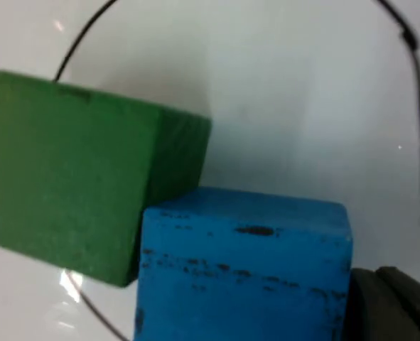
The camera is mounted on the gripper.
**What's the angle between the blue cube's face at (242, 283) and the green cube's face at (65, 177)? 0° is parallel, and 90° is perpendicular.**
3 degrees

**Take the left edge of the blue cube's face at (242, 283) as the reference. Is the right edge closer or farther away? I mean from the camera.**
Closer

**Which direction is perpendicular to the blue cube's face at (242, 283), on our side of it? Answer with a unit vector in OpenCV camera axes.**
(-0.22, 0.01, -0.98)

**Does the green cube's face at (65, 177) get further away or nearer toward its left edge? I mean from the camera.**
Further away

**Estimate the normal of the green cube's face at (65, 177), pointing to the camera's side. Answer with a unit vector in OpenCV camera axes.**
(-0.28, 0.00, -0.96)

